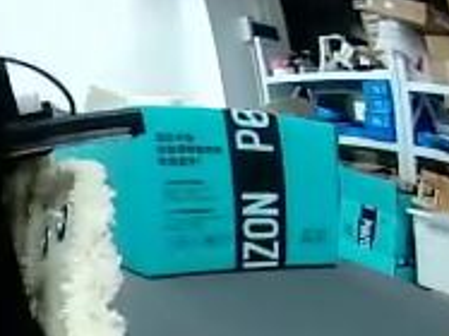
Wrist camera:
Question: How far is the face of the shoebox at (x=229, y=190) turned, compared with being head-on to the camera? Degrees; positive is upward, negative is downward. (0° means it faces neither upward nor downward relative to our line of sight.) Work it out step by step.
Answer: Normal (right, down, forward): (0.55, 0.03, -0.83)
Result: -5

